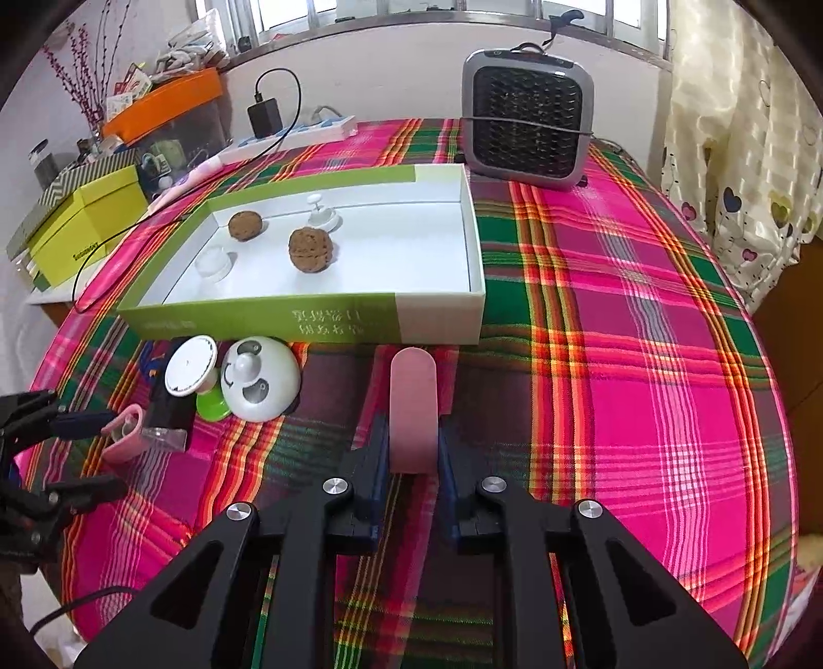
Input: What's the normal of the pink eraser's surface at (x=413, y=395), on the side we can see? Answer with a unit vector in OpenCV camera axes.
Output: x=0.01, y=-0.51, z=-0.86
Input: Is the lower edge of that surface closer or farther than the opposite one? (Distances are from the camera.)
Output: closer
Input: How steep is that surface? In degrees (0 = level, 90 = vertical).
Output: 9 deg
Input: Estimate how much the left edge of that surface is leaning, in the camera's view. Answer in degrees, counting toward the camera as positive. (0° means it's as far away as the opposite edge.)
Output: 1
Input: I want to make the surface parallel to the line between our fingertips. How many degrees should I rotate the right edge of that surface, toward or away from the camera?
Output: 0 deg
